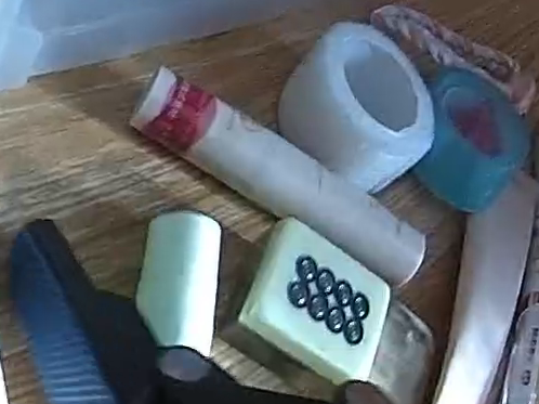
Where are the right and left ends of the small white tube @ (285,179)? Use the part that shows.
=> (420,266) and (144,96)
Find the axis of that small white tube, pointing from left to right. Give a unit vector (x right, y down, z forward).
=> [0.82, 0.47, 0.31]
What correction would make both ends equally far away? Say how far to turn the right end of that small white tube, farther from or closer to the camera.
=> Turn it closer to the camera by 20 degrees.
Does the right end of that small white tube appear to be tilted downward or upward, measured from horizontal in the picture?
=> Down.
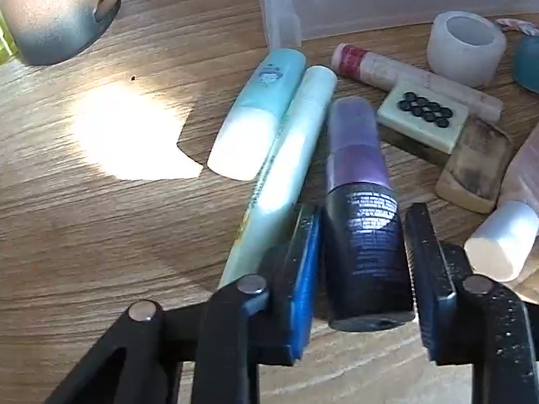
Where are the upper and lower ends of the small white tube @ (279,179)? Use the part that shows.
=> (326,67) and (237,292)
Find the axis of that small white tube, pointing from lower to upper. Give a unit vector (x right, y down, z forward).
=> [0.34, -0.85, 0.41]
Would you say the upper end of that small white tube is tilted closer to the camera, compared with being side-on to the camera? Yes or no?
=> No.
